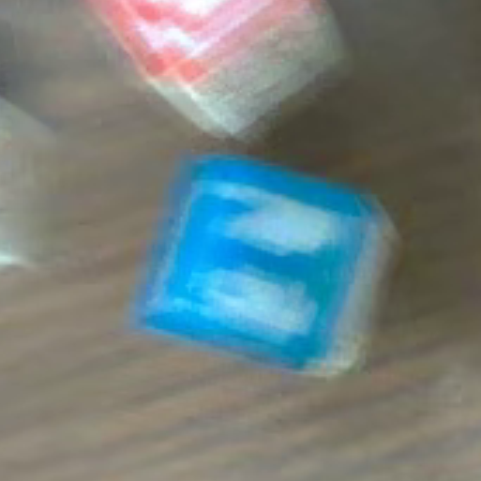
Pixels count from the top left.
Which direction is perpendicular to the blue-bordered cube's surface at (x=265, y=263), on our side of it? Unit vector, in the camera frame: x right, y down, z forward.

(-0.26, -0.16, -0.95)

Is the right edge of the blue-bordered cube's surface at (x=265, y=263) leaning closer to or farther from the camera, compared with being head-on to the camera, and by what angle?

Closer to the camera by 14 degrees

